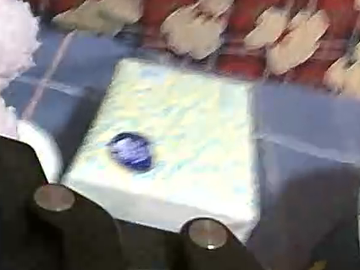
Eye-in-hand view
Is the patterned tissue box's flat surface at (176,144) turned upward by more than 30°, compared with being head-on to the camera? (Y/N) Y
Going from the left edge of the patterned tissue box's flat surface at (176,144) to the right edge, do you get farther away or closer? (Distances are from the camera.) Farther away
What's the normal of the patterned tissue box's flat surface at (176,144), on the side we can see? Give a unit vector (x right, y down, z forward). x=0.26, y=-0.79, z=-0.55
